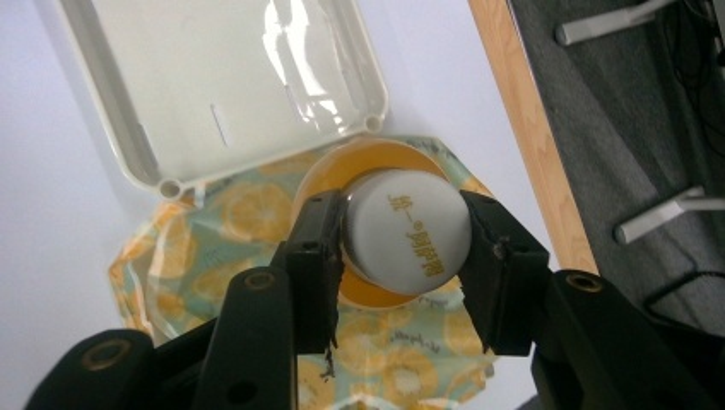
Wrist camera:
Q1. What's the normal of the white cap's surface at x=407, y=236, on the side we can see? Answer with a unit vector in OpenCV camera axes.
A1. x=0.09, y=-0.07, z=-0.99

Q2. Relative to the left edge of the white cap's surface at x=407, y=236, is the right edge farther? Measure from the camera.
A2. Yes

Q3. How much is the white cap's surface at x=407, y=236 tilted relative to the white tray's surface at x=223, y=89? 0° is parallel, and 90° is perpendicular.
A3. 15°

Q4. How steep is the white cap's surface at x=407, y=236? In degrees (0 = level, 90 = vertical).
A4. 15°

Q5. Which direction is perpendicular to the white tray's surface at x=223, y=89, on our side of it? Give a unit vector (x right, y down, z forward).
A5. x=0.34, y=-0.02, z=-0.94

